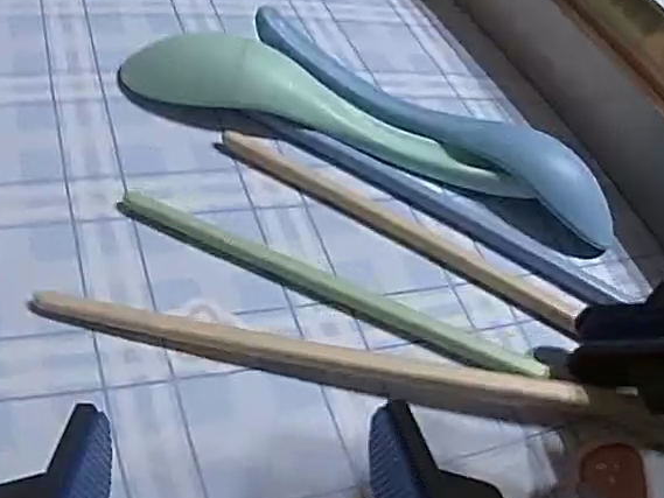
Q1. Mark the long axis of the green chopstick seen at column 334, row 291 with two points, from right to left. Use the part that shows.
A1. column 546, row 381 and column 120, row 199

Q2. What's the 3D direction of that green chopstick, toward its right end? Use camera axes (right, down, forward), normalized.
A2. x=0.92, y=0.39, z=0.03

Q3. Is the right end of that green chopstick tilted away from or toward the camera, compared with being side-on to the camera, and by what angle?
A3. away by 3°

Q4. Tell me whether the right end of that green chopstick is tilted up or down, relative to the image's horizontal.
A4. down

